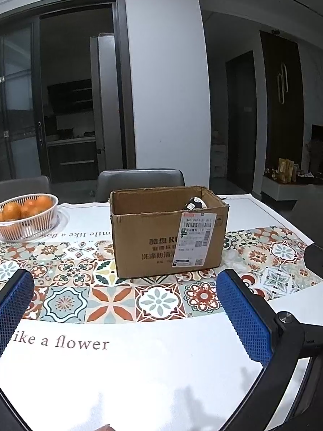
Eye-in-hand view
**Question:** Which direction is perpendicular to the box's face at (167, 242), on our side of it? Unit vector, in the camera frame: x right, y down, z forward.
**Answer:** [0.20, 0.42, -0.88]

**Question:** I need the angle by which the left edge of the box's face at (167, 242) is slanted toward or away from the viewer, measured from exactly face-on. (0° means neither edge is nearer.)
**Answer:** toward by 15°

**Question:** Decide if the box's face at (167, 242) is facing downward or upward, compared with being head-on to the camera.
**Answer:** down

